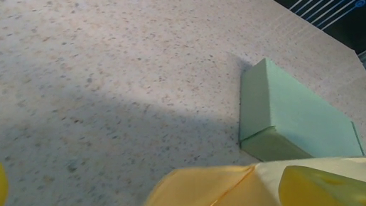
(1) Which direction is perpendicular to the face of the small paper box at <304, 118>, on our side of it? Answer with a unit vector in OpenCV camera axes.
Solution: [0.59, -0.46, -0.67]
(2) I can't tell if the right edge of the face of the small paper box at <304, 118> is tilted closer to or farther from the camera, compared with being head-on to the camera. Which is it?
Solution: farther
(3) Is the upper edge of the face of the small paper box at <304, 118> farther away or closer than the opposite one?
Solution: farther away
